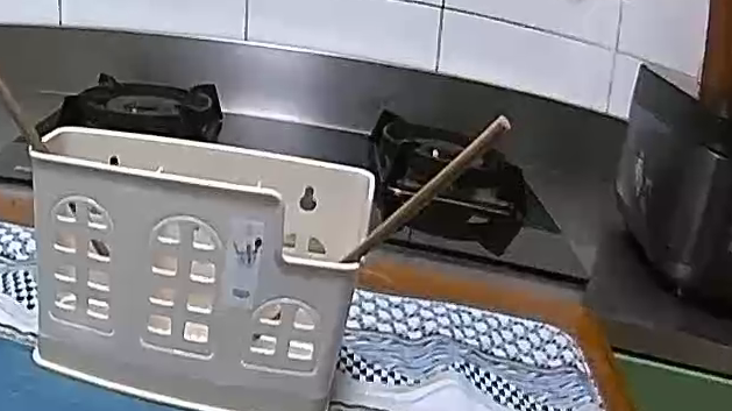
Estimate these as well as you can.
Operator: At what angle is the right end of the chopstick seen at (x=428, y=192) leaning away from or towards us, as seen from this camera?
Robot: Towards us by 25°
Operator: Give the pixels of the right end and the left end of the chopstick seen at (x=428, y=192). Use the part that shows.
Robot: (x=508, y=118) and (x=344, y=264)
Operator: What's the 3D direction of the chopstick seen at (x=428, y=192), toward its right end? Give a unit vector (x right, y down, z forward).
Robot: (0.66, -0.57, -0.49)
